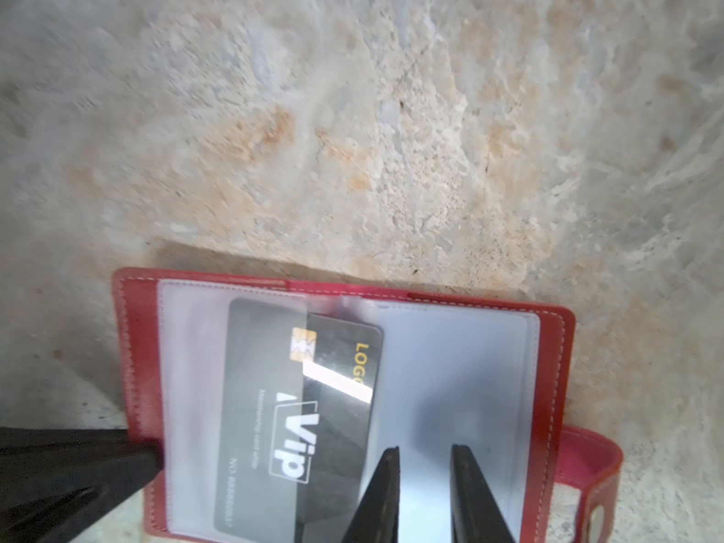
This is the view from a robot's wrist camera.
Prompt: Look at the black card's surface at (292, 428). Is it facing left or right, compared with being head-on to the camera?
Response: Left

